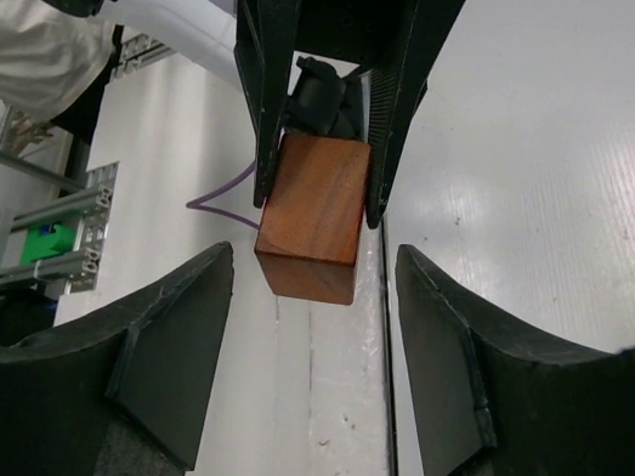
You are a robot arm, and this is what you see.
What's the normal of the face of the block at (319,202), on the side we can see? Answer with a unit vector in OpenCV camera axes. [-0.09, -0.33, -0.94]
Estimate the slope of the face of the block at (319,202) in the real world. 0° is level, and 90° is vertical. 25°
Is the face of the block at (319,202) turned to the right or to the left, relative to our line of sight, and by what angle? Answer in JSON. {"direction": "left", "degrees": 5}
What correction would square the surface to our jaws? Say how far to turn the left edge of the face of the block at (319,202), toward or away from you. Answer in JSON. {"turn": "toward", "degrees": 3}
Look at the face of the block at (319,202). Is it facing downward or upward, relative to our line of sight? up
